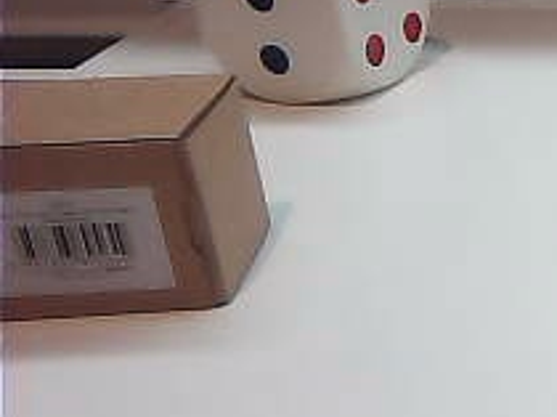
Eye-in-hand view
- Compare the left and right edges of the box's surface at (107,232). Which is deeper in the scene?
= The left edge
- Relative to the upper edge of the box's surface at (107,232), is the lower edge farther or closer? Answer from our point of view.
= Farther
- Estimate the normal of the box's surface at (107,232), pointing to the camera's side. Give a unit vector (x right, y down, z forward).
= x=-0.24, y=0.42, z=-0.87
